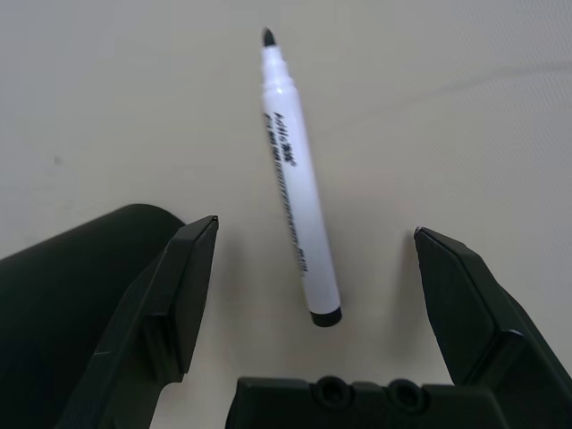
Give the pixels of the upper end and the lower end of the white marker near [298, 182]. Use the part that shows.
[265, 29] and [328, 326]

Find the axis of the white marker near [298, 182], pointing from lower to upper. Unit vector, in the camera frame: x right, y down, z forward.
[-0.21, -0.93, -0.31]

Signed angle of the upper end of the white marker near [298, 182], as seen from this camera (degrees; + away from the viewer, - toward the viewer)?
-16

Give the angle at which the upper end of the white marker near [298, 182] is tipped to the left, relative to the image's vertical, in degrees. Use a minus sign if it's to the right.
12

